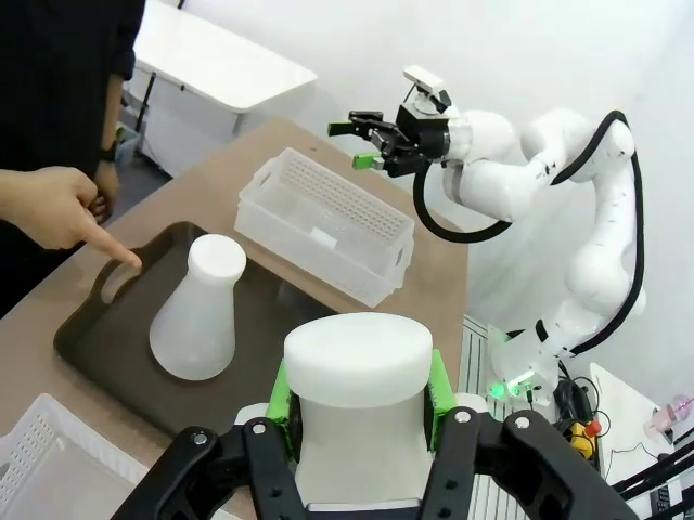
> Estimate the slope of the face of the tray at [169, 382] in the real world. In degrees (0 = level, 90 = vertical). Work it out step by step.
Normal (right, down, forward): (0.44, -0.65, -0.62)
Up: (0.44, -0.66, -0.61)
Result: 1 deg
